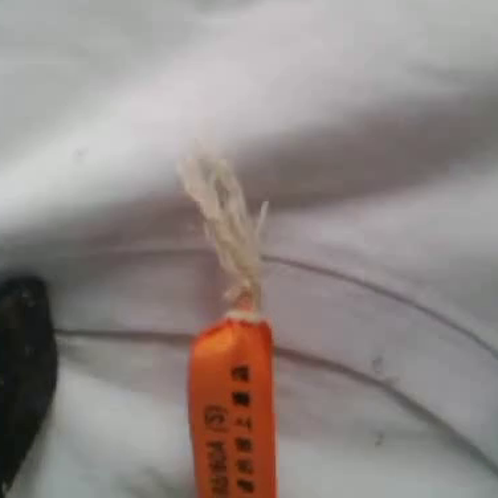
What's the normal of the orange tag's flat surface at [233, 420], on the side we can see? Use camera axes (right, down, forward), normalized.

(-0.07, 0.32, -0.95)

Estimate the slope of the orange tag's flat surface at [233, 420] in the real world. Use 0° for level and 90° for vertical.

6 deg

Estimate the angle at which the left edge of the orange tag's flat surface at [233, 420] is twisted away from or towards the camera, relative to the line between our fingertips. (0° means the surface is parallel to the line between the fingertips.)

0 deg

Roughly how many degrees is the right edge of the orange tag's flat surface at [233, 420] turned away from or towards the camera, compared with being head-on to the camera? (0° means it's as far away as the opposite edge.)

6 deg towards

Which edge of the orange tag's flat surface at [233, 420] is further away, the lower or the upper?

Lower

